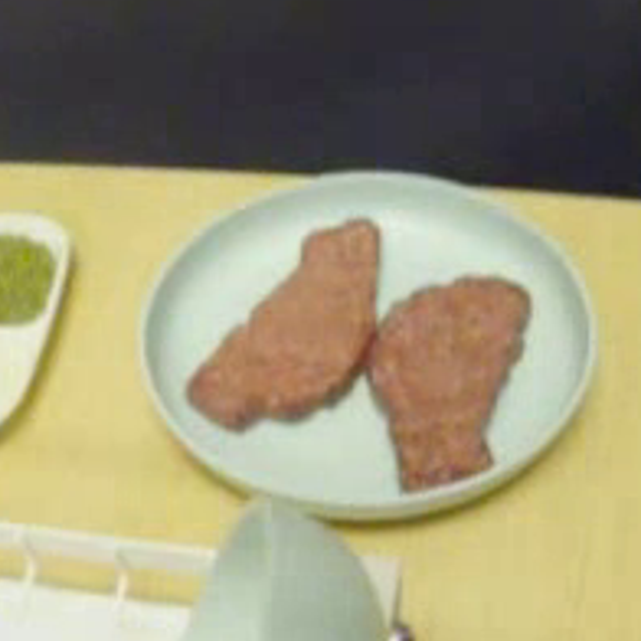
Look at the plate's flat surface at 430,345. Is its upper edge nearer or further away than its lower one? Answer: Further away
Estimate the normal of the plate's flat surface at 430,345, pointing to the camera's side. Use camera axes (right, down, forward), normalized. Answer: x=-0.04, y=-0.69, z=-0.72
